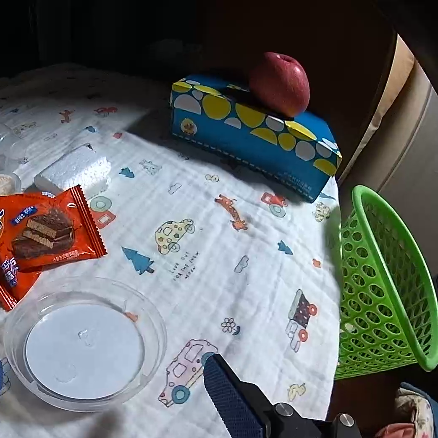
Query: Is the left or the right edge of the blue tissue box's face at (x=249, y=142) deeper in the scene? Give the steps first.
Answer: Normal (right, down, forward): (-0.32, 0.71, -0.63)
Result: Left.
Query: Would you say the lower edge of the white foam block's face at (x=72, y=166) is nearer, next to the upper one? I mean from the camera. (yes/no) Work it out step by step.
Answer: Normal (right, down, forward): (0.34, -0.63, -0.70)
Result: Yes.
